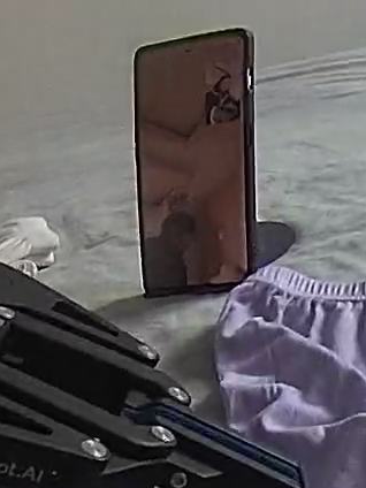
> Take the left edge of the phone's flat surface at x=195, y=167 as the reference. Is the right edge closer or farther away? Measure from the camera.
closer
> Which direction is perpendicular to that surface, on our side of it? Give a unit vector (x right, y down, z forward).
x=-0.50, y=0.09, z=-0.86
